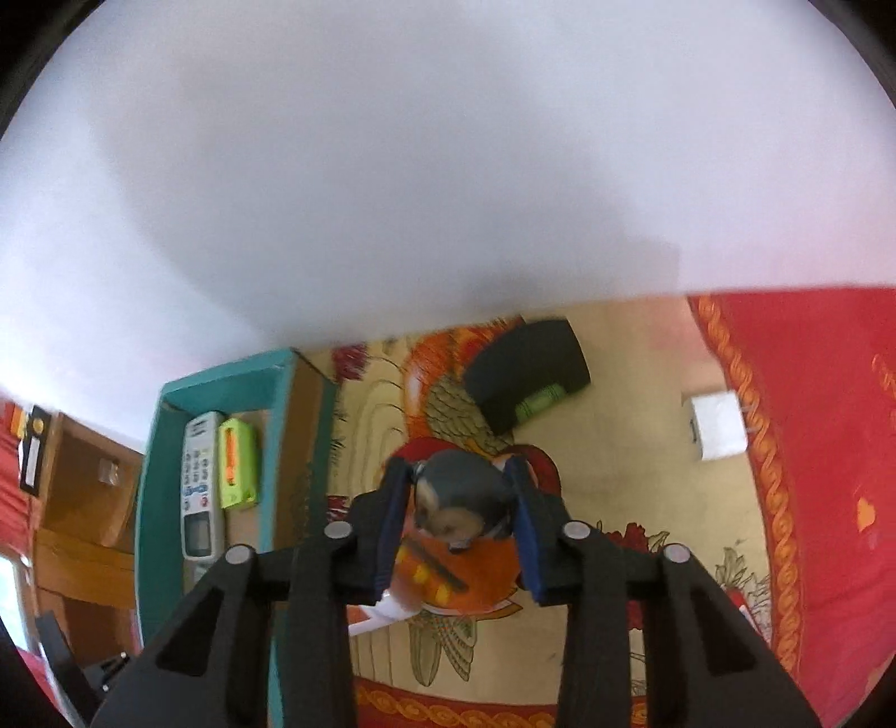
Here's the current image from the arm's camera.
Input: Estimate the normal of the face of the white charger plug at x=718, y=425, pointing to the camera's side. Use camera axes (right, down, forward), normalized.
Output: [-0.29, -0.43, -0.85]
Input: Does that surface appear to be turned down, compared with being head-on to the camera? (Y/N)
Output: N
